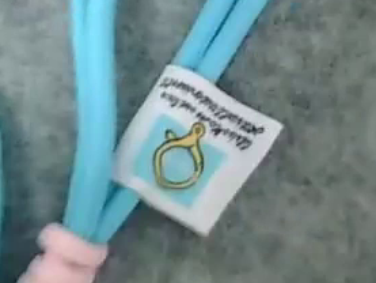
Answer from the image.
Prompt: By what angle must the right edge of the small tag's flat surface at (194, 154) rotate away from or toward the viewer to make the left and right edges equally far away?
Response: turn it 8 degrees toward the viewer

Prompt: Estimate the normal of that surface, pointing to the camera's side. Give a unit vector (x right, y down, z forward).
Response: (0.12, 0.02, -0.99)

